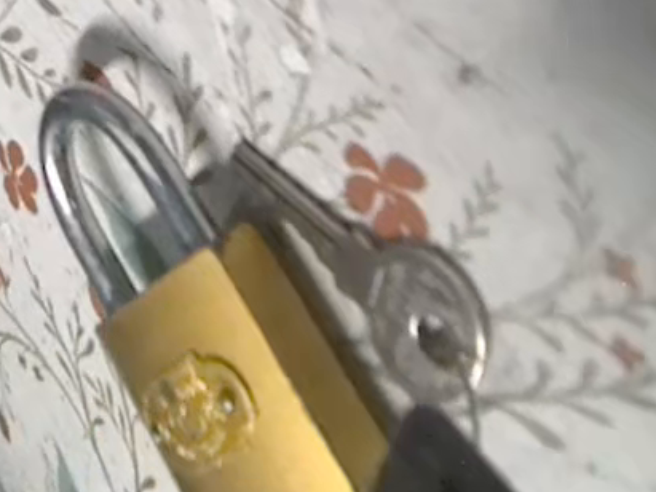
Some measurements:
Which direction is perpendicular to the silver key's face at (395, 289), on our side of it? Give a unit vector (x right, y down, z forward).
(-0.68, 0.46, -0.58)

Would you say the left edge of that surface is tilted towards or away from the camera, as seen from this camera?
away

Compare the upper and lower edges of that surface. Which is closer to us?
upper

